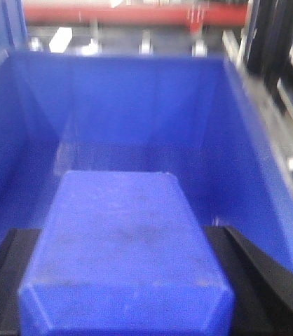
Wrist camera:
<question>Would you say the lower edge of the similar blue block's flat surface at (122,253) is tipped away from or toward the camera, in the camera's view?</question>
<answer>Toward.</answer>
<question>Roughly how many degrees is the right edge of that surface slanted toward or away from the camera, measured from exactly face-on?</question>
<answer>2 degrees away.</answer>
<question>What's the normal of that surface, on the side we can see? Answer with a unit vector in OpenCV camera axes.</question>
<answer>(0.05, -0.92, -0.39)</answer>
